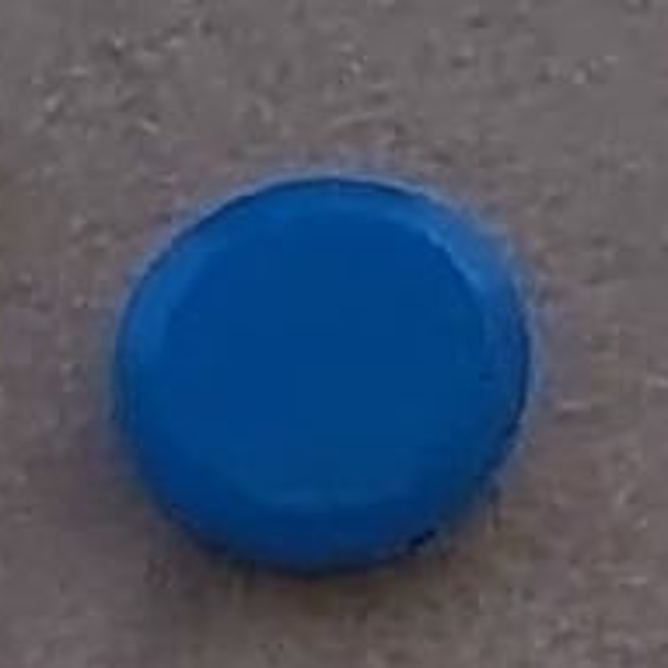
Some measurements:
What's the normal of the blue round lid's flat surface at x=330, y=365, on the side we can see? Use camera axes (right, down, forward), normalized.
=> x=0.01, y=-0.24, z=-0.97
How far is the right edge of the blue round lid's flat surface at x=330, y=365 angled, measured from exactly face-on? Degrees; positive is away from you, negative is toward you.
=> 1
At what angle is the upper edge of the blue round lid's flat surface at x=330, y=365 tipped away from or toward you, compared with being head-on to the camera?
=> 13 deg away from me
